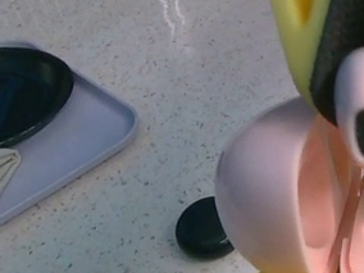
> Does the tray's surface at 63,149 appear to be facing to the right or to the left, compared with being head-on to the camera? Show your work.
Normal (right, down, forward): [-0.18, -0.70, -0.69]
Result: Left.
